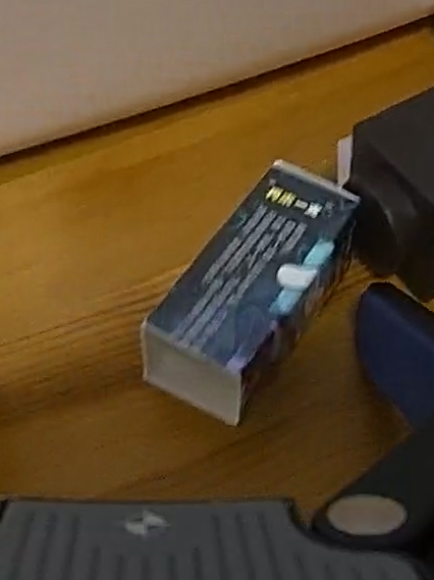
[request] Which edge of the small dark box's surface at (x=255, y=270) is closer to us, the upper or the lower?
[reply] Lower.
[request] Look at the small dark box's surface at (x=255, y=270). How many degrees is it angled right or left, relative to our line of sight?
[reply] Left by 1 degree.
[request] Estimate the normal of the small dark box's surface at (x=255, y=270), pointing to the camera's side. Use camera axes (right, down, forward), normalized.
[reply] (-0.06, -0.57, -0.82)
